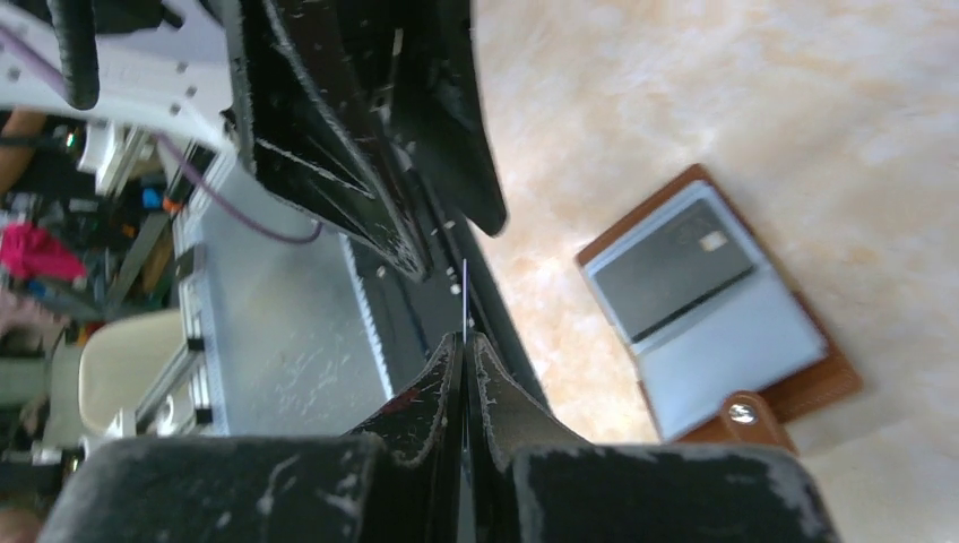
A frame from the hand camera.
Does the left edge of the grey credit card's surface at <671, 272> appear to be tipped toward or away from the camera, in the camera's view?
away from the camera
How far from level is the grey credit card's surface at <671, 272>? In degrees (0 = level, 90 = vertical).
2 degrees
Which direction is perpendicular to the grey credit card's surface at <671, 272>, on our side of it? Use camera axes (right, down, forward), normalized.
x=-0.64, y=-0.09, z=-0.76
